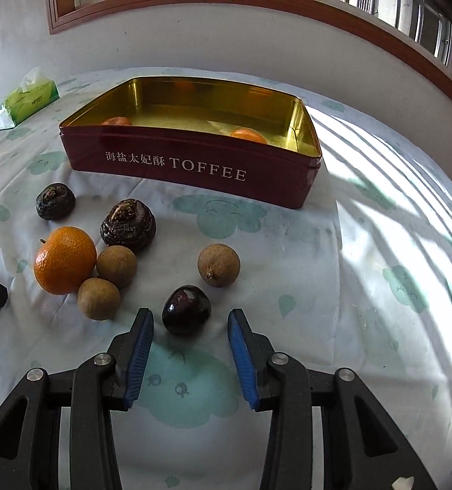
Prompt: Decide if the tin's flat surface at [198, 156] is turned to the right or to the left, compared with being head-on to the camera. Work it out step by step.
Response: Normal (right, down, forward): x=-0.18, y=0.76, z=-0.62
Result: left

